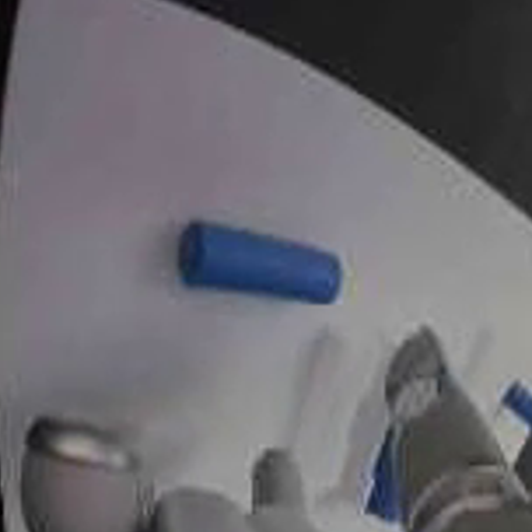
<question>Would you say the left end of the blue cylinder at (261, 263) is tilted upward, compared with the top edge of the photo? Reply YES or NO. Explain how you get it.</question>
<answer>Ends: left (181, 249); right (339, 282)
Result: YES</answer>
